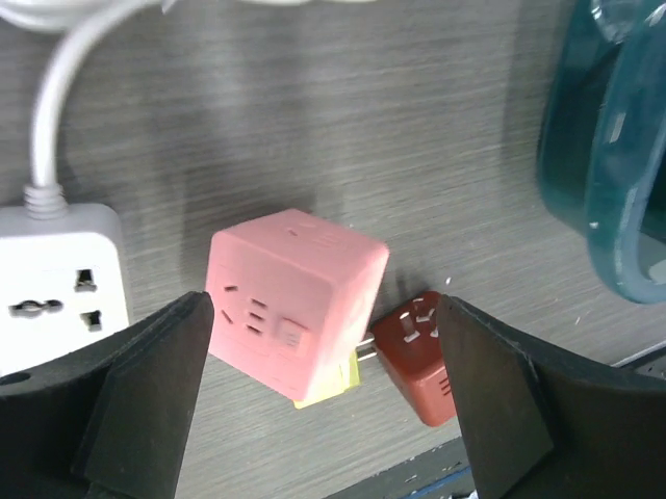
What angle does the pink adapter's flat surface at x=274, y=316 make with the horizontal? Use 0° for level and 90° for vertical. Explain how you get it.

Normal (right, down, forward): x=-0.37, y=0.24, z=-0.90
Up: x=0.39, y=0.42, z=-0.82
Result: 46 degrees

